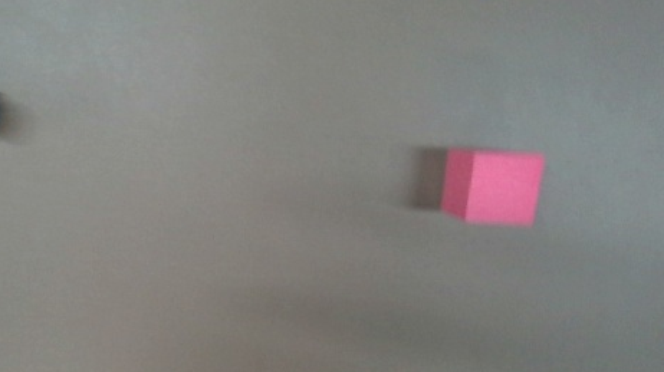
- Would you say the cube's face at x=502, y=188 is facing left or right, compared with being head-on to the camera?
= right
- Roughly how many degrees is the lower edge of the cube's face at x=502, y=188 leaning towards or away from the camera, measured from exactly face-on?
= 8° away
